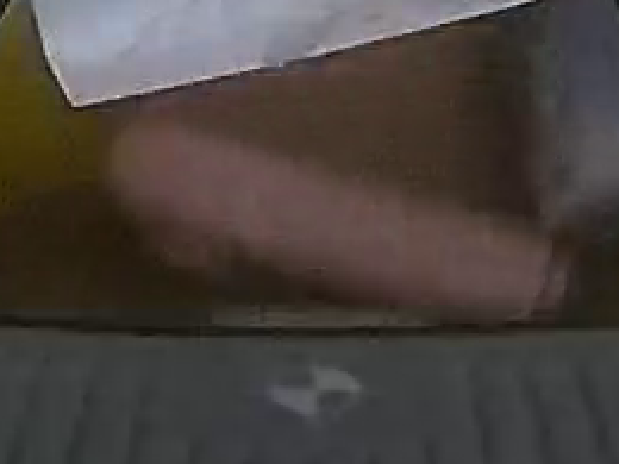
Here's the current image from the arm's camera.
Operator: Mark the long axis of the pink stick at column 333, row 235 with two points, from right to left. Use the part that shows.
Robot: column 570, row 290 and column 99, row 170
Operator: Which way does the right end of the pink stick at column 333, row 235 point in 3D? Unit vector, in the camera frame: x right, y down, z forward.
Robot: x=0.96, y=0.26, z=-0.07
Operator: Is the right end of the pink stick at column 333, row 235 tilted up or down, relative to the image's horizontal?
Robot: down
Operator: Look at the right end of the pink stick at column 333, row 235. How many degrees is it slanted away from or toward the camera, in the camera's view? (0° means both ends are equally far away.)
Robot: toward the camera by 3°
